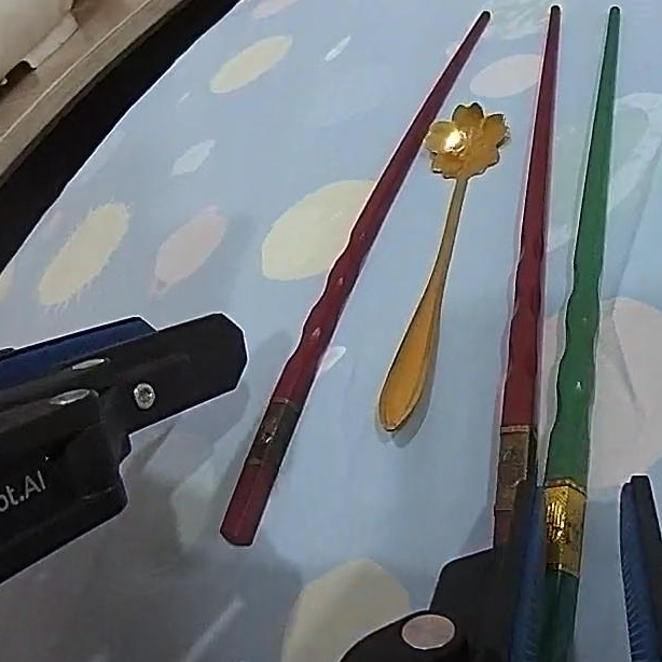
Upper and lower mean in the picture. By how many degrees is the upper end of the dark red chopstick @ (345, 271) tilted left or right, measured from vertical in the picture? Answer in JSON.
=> {"direction": "right", "degrees": 26}
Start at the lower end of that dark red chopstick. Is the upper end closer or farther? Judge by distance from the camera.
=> farther
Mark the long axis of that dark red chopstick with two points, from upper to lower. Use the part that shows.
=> (488, 12) and (233, 544)
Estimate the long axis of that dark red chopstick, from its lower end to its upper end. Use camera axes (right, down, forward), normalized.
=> [0.37, -0.81, 0.46]
